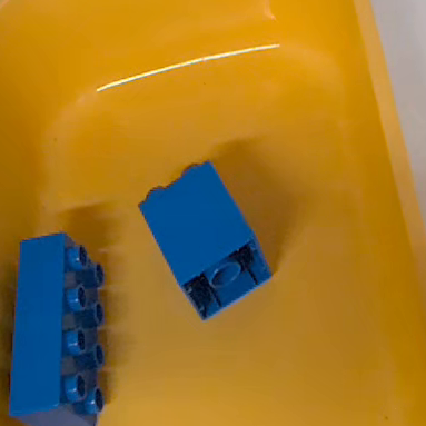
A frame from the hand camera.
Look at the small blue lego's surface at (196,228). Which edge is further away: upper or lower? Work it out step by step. Normal (right, down, forward): (-0.29, -0.48, -0.83)
Result: upper
